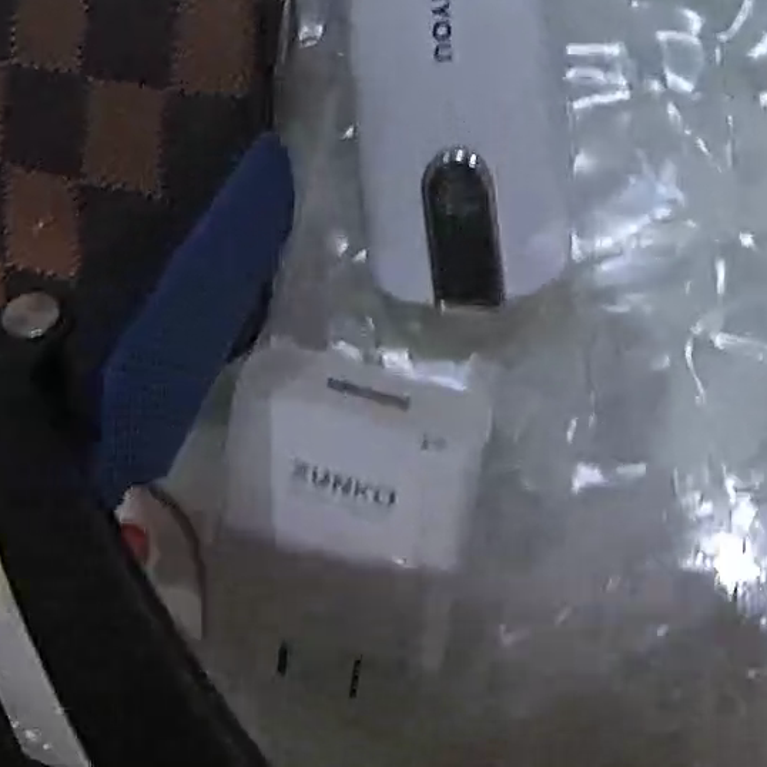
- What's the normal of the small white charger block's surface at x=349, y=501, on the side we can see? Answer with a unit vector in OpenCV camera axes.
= [-0.17, 0.30, -0.94]
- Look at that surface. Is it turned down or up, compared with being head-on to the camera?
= down
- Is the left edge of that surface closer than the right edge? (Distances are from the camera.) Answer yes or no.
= no
